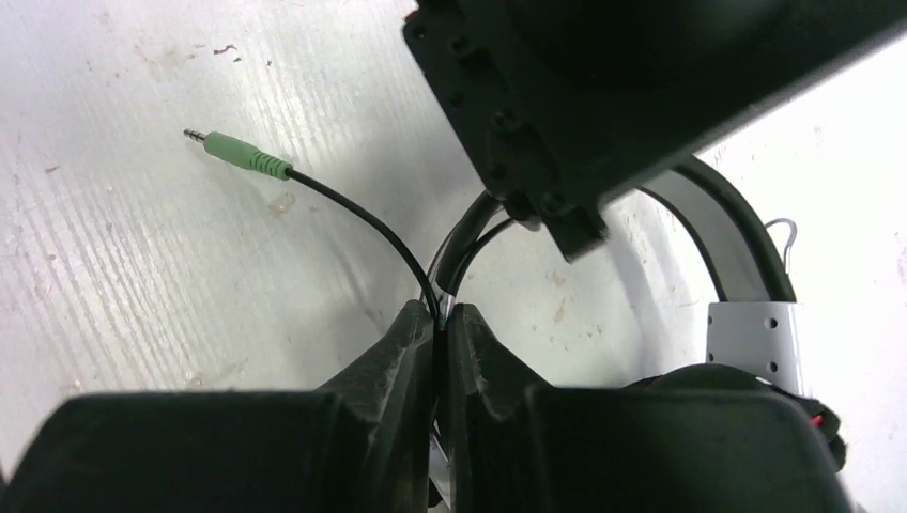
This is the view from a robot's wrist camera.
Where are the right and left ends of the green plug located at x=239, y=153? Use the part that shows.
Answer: x=290, y=173 and x=183, y=131
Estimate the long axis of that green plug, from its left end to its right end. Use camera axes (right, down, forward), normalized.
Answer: (0.91, 0.35, 0.24)
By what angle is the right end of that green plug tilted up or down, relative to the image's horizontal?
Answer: 21 degrees down
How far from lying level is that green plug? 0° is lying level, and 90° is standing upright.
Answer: 4 degrees
